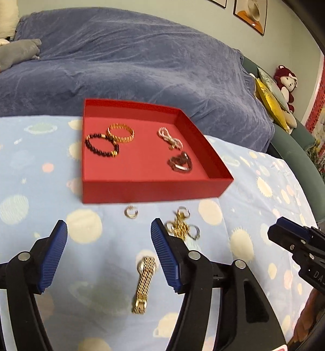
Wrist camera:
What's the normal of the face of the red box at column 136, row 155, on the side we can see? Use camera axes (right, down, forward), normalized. x=0.34, y=-0.66, z=-0.67
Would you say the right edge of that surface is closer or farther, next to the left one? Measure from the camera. farther
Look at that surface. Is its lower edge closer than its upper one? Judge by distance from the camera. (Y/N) Y
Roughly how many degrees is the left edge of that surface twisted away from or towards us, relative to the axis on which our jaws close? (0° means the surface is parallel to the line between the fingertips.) 6° towards us
